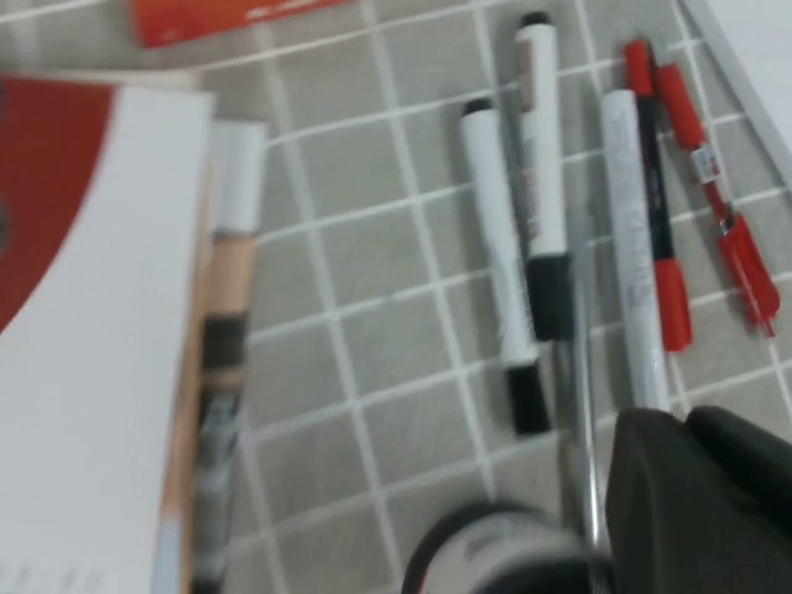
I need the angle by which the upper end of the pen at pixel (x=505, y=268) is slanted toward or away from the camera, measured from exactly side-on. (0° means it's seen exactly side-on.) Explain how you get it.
Ends: upper (x=474, y=100); lower (x=535, y=433)
Axis, lower to upper (right, down, forward): [-0.16, -0.97, 0.16]
Result: 11 degrees away
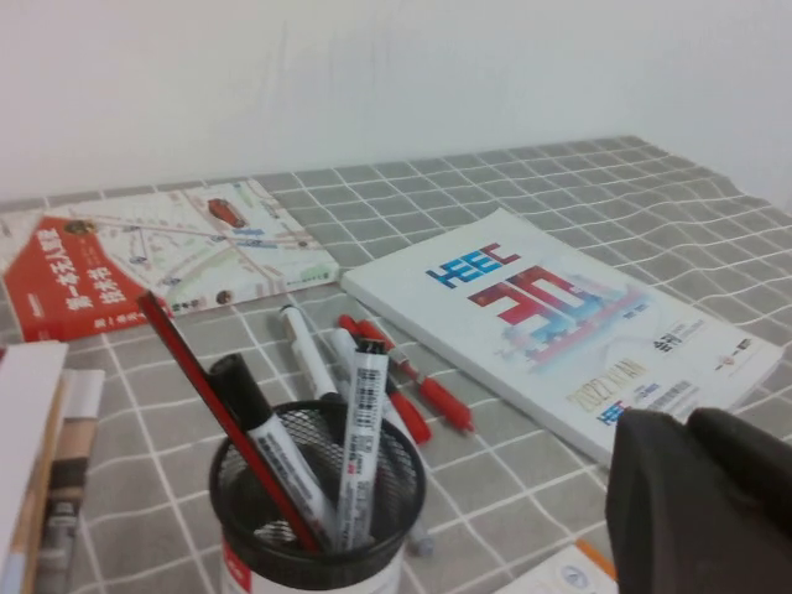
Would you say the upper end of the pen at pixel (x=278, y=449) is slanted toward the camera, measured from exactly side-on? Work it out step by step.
Ends: upper (x=218, y=359); lower (x=339, y=541)
Axis, lower to upper (right, down, forward): [-0.47, -0.84, -0.27]
Result: yes
